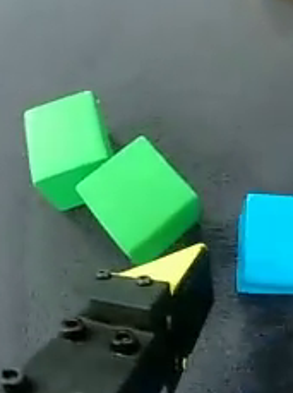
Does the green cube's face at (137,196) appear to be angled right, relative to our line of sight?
no
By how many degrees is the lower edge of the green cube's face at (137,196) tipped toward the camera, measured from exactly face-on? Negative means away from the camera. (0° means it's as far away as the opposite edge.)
18
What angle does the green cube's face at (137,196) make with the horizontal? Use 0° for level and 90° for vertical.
2°
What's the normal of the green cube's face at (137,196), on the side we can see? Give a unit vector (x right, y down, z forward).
x=-0.13, y=-0.31, z=-0.94
